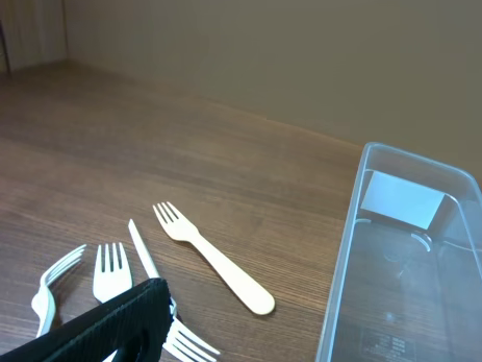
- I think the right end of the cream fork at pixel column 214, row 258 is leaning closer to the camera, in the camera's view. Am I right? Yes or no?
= Yes.
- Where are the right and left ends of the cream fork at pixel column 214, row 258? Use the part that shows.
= column 272, row 310 and column 155, row 204
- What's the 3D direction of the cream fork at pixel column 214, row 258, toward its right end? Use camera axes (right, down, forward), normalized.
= x=0.64, y=0.48, z=-0.61
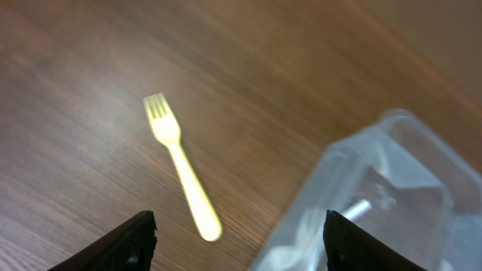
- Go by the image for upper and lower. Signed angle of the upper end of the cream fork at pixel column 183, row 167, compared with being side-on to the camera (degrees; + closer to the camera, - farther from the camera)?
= -7
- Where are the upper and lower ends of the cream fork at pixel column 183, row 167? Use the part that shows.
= column 151, row 95 and column 215, row 240
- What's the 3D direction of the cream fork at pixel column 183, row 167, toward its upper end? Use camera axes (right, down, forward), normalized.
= x=-0.43, y=-0.89, z=0.13
